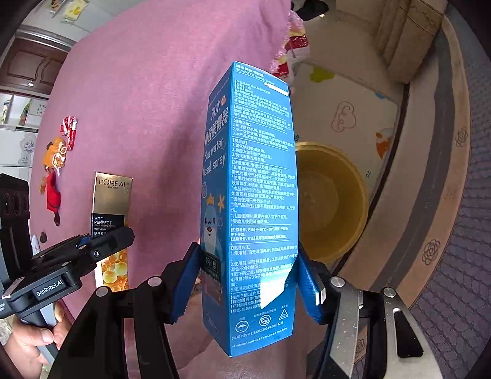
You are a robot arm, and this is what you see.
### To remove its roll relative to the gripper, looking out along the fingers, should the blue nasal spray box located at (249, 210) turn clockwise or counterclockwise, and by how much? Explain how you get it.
Ends: upper (254, 62); lower (242, 357)
Axis, lower to upper (right, down, forward): x=0.04, y=-0.98, z=0.17
Fingers: x=-0.01, y=-0.21, z=0.98
Result: Turn it CCW by 2°.

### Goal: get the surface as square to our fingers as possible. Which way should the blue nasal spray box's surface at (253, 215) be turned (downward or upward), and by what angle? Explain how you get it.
Normal (right, down, forward): x=0.45, y=-0.15, z=-0.88
Fingers: x=-0.01, y=-0.21, z=0.98
Result: Turn it down by 22°.

